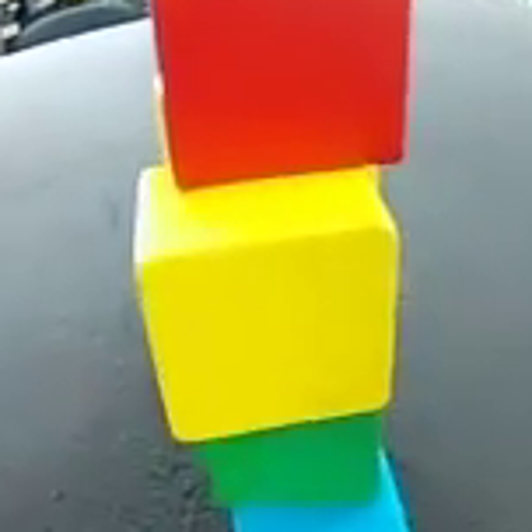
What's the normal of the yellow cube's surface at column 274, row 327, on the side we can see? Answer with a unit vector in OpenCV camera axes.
[0.11, 0.40, -0.91]

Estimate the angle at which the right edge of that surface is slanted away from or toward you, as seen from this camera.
8° away

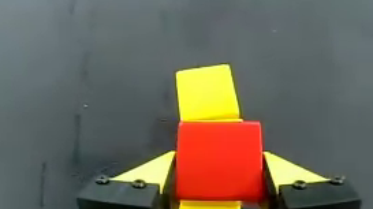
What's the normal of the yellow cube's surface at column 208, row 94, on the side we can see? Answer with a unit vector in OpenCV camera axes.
[-0.09, -0.40, -0.91]

